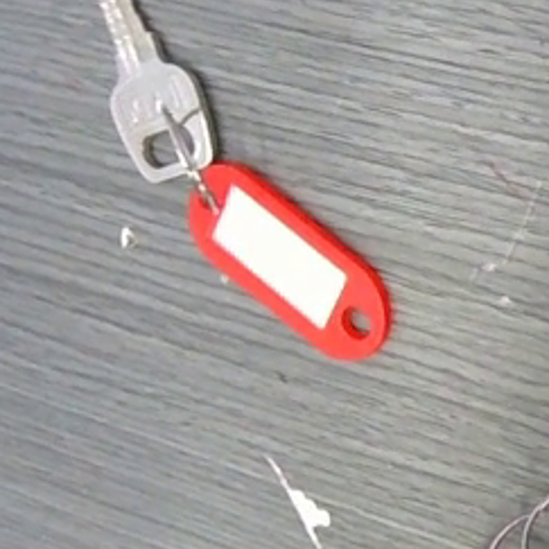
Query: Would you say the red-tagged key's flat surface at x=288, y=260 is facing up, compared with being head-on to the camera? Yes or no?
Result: no
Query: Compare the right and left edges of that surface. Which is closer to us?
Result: right
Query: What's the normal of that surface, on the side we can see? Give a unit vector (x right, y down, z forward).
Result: (-0.67, 0.24, -0.71)
